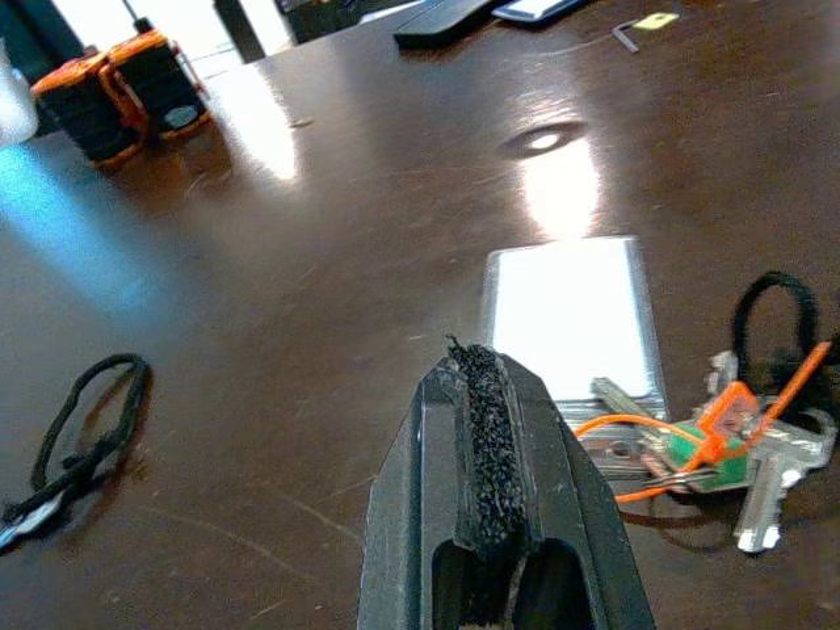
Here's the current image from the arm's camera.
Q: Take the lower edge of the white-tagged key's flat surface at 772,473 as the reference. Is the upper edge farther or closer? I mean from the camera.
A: Farther
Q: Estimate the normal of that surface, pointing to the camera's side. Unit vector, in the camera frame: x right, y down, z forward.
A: [-0.21, -0.58, -0.79]
